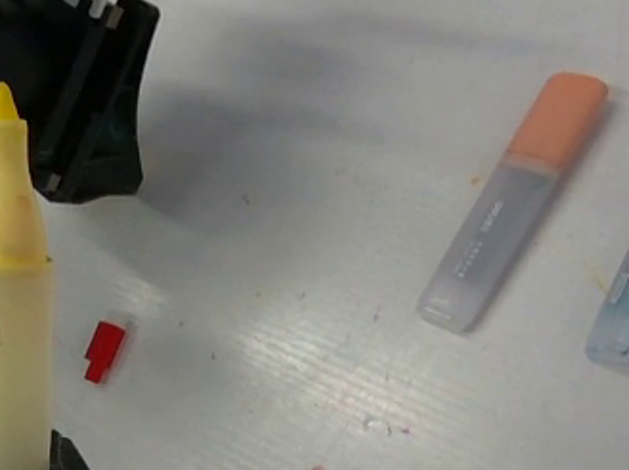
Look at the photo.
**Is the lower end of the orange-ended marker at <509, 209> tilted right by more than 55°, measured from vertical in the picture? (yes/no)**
No

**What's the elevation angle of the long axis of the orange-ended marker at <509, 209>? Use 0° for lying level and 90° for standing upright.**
5°

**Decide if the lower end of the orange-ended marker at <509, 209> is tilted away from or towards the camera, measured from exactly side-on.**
Towards

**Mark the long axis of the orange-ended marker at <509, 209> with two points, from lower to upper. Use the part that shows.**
<441, 326> and <586, 76>

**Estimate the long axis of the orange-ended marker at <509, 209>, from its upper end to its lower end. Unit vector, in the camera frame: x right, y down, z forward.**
x=-0.44, y=0.88, z=-0.15

